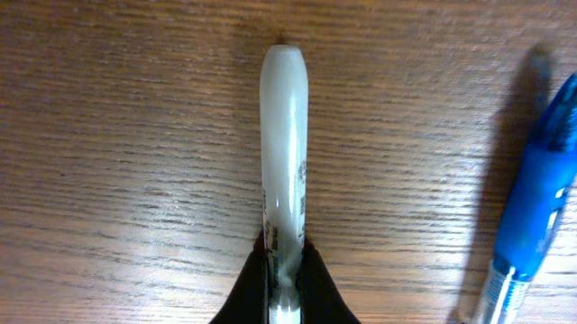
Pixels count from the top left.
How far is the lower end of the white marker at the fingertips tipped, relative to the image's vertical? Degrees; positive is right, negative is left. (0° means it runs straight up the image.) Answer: 0
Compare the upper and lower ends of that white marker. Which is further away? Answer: Lower.
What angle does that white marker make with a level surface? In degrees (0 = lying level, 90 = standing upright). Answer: 6°.
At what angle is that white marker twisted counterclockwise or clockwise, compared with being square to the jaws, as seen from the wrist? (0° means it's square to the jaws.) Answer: 0°.
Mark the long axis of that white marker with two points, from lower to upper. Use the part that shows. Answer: [284, 323] and [284, 45]
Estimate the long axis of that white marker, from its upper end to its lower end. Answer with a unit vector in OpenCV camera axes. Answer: [0.00, 0.93, 0.38]
